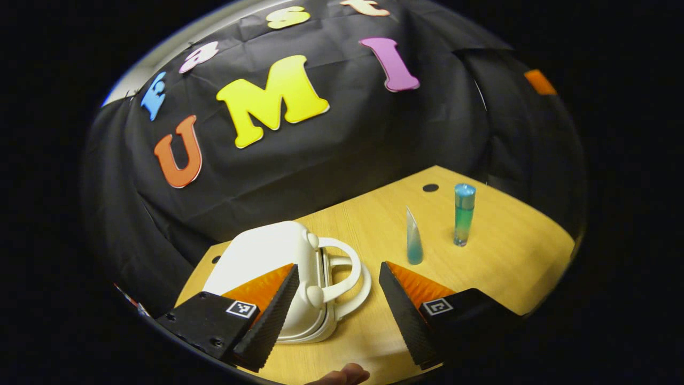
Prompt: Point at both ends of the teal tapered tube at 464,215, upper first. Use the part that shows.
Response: 465,183 and 459,246

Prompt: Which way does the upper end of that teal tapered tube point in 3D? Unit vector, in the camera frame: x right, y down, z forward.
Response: [-0.42, -0.77, -0.47]

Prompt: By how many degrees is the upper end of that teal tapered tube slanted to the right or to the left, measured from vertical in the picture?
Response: 5 degrees right

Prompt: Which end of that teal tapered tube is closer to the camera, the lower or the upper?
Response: upper

